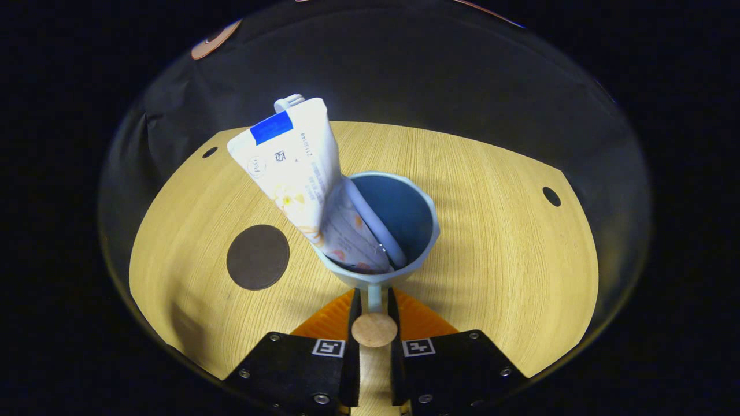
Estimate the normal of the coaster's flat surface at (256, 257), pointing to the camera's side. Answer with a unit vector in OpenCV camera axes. (-0.05, -0.55, -0.83)
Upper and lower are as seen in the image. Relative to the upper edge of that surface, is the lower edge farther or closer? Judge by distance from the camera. closer
